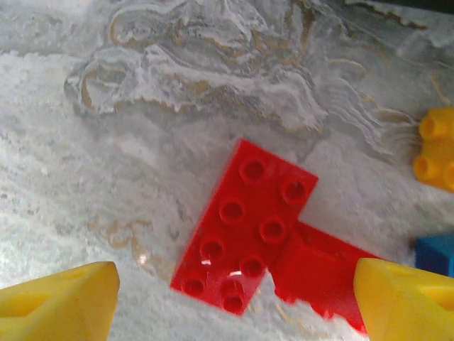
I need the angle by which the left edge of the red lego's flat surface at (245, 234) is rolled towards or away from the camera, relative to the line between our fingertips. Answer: 1° towards
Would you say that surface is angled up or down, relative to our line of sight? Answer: Down
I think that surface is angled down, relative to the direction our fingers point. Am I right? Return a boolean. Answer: False
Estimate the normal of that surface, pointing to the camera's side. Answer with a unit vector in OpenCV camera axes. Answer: x=-0.01, y=0.20, z=-0.98
